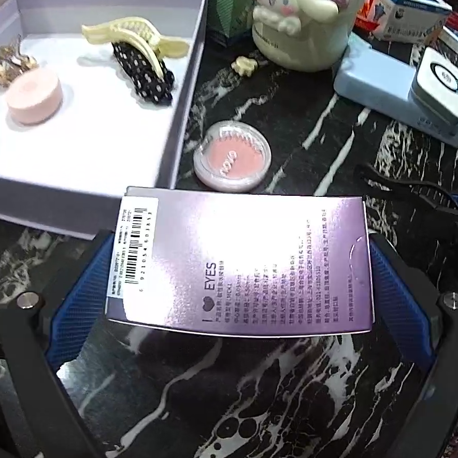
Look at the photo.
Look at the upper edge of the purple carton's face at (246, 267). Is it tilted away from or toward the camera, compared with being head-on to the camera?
Away

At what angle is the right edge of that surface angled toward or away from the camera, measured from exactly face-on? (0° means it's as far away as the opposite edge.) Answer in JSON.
{"direction": "away", "degrees": 3}

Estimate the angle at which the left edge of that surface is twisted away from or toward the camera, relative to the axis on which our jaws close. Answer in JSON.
{"direction": "toward", "degrees": 1}

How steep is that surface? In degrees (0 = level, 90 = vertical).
9 degrees

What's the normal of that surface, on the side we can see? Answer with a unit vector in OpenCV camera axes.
[0.00, -0.28, -0.96]

